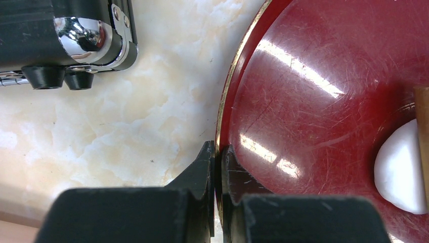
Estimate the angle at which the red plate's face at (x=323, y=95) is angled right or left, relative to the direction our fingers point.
right by 2°
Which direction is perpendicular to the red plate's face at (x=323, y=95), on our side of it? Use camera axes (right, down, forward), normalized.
(0.01, 0.13, -0.99)
